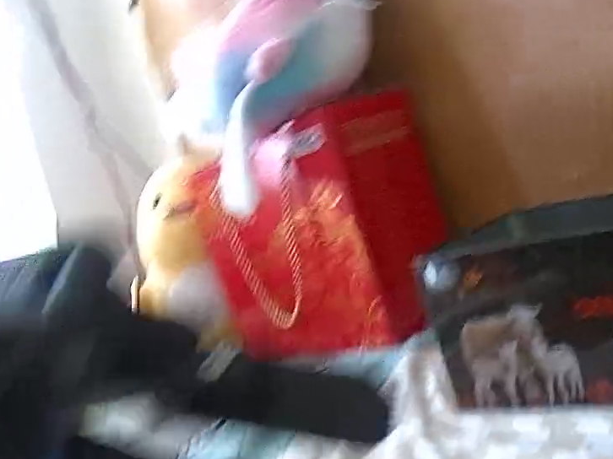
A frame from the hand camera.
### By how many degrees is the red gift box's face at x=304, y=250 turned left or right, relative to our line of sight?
45 deg left

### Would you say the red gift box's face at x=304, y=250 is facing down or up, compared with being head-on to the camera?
down

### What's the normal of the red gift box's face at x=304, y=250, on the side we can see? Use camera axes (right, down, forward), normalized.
x=-0.67, y=0.28, z=-0.68

